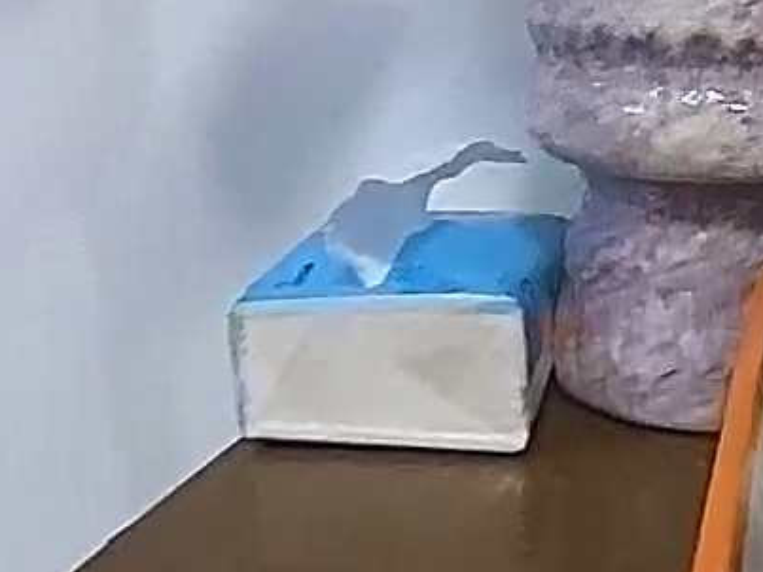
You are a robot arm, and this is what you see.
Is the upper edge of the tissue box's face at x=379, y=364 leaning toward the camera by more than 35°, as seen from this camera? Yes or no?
No
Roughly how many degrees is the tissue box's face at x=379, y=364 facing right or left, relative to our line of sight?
Left by 14°
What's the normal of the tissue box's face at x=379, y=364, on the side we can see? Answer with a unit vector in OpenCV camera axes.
x=-0.23, y=0.25, z=-0.94
